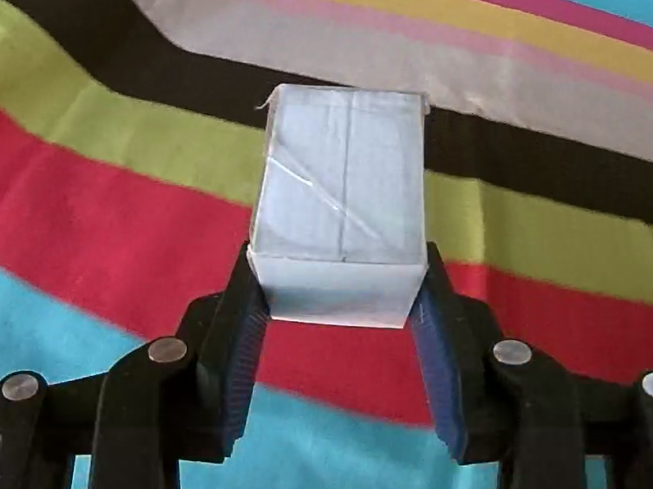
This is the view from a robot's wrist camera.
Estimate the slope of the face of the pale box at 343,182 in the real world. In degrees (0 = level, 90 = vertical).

10 degrees.

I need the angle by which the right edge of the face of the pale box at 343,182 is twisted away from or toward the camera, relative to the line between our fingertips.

1 degree toward.

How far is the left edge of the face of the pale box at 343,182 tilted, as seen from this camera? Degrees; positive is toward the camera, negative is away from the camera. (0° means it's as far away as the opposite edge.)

0

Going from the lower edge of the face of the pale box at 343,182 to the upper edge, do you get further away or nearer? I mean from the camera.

Further away.

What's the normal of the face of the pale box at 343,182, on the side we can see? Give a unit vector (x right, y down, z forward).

x=-0.02, y=-0.40, z=-0.92

